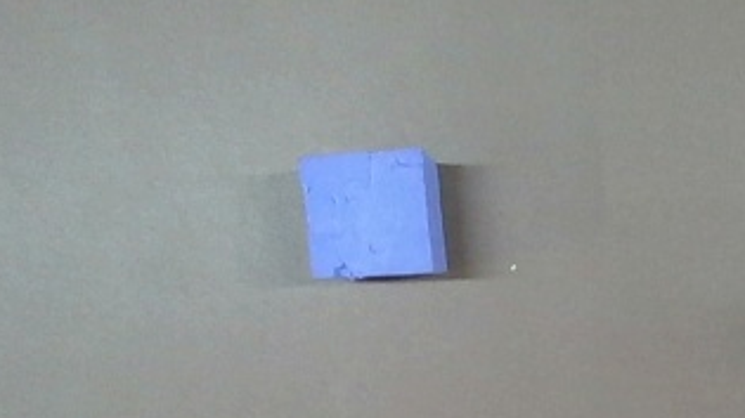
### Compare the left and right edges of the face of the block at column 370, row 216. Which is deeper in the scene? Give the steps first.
Normal (right, down, forward): [-0.20, -0.06, -0.98]
Result: left

